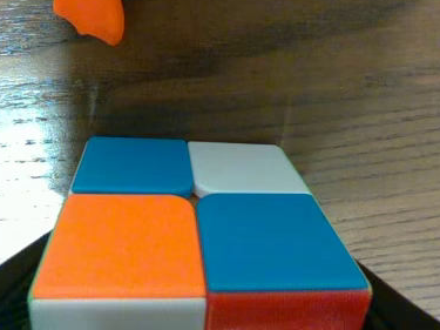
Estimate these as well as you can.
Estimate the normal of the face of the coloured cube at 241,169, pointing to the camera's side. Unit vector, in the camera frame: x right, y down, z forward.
(0.12, -0.87, -0.48)
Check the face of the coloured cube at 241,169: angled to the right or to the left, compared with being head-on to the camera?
to the right
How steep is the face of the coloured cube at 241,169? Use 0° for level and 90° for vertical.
89 deg
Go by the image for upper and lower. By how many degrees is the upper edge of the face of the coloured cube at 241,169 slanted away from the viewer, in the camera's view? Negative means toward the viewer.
60
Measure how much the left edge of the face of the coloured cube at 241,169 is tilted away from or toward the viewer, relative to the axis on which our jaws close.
4 deg toward the viewer
